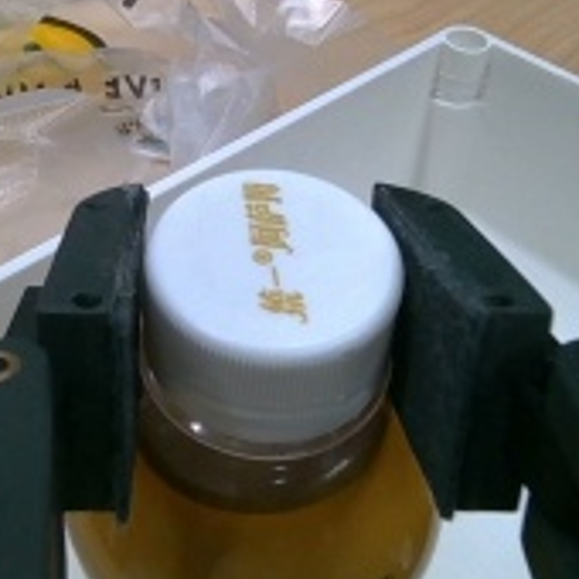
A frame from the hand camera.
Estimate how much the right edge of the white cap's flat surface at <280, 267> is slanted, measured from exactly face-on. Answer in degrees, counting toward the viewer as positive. -10
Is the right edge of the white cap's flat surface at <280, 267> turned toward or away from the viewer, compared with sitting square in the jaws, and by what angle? Away by 2 deg.
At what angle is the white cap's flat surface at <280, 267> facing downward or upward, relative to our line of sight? Up by 46 deg.
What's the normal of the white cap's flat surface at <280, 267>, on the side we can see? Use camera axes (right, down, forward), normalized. (0.13, -0.70, -0.70)
